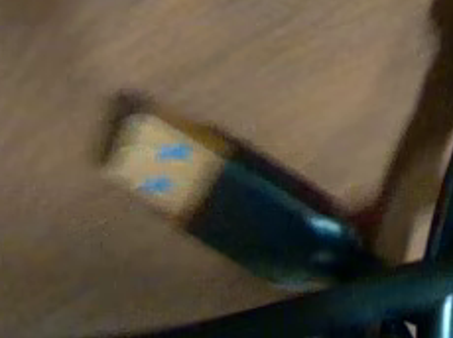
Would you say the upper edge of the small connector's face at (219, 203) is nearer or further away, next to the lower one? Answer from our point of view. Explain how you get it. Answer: Normal (right, down, forward): x=-0.28, y=0.09, z=-0.96
Result: Nearer
